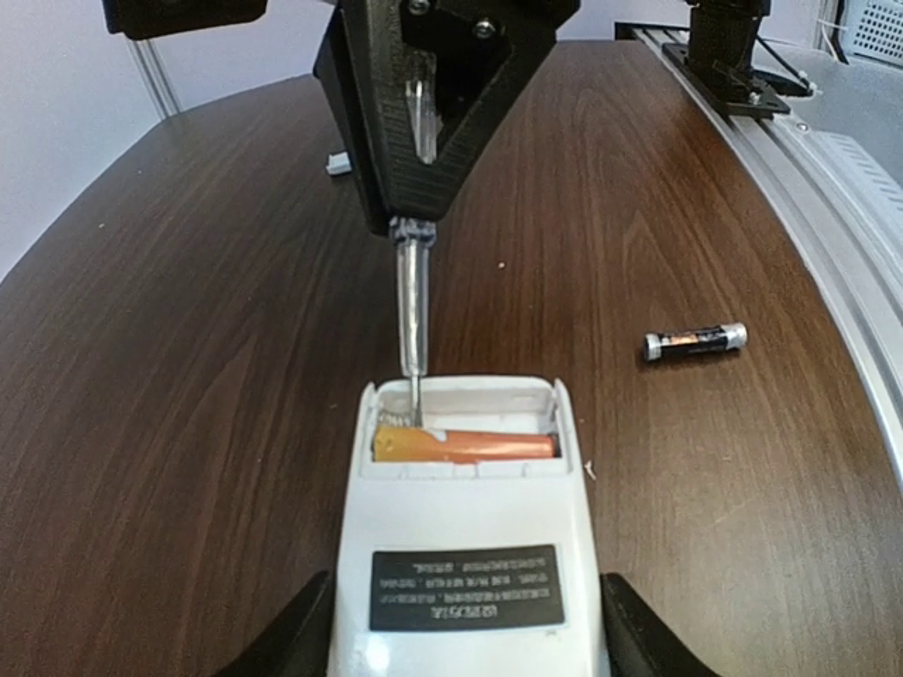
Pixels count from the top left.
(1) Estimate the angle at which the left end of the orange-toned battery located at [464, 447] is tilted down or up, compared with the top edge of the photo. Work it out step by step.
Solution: Ends: left [373, 443]; right [555, 448]
Result: Up by 1°
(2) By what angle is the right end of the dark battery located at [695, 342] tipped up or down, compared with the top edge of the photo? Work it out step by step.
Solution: Ends: right [747, 335]; left [643, 349]
Result: Up by 8°
